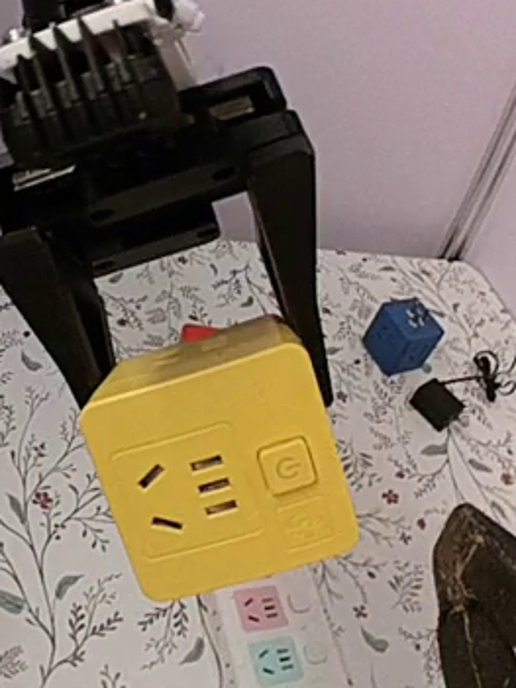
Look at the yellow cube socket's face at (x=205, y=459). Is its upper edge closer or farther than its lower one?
Closer.

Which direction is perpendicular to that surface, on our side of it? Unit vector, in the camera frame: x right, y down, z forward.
[0.07, 0.18, -0.98]

